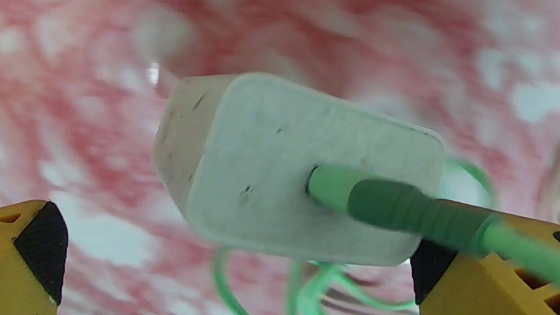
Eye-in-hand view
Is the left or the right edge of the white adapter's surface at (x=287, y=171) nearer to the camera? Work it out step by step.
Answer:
Normal (right, down, forward): x=0.35, y=0.27, z=-0.90
Result: The left edge
